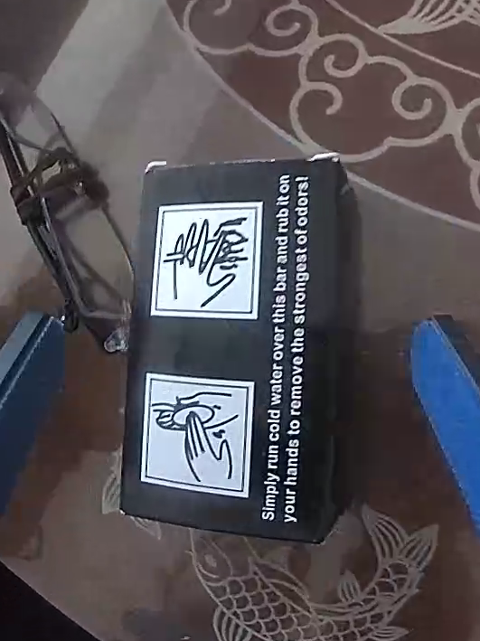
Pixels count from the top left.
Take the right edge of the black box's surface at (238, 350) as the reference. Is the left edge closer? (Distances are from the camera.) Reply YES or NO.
NO
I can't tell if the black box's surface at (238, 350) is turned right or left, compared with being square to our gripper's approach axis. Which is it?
left
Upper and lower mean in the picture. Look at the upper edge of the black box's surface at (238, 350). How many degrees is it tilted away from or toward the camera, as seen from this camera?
away by 2 degrees
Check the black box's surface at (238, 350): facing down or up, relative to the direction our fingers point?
up
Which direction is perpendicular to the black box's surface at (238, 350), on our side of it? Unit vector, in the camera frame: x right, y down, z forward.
[-0.33, -0.09, -0.94]
